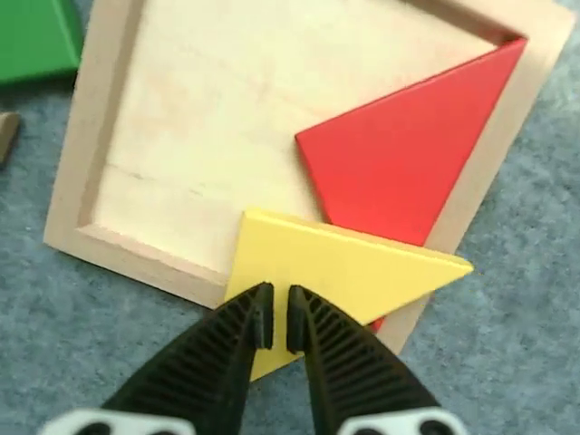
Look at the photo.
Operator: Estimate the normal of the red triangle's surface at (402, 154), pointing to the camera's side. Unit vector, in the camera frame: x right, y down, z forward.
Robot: [-0.02, 0.23, -0.97]
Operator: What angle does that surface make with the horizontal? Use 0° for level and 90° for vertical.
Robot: 2 deg
